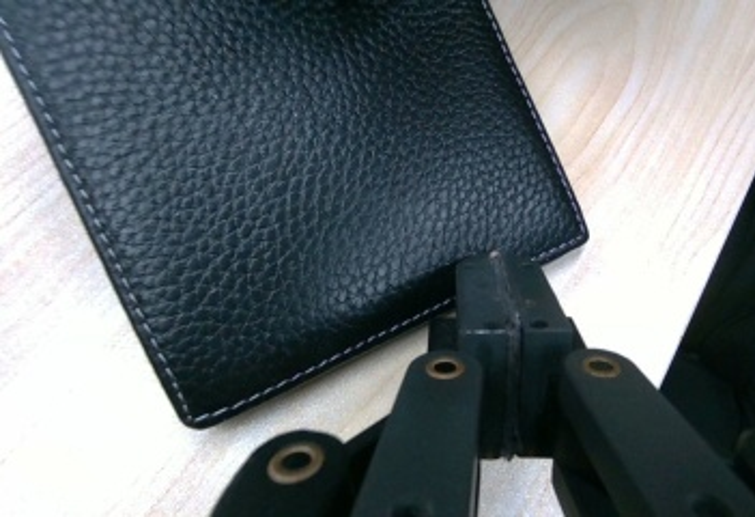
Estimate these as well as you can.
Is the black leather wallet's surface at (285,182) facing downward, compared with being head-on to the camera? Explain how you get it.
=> Normal (right, down, forward): (0.11, -0.12, -0.99)
Result: No.
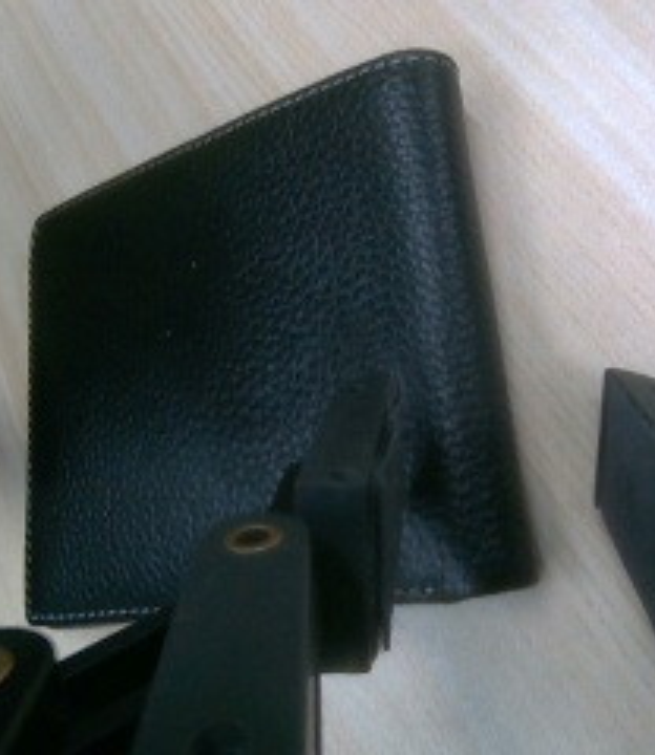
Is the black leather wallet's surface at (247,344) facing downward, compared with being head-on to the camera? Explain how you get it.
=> Normal (right, down, forward): (-0.54, -0.08, -0.84)
Result: No.
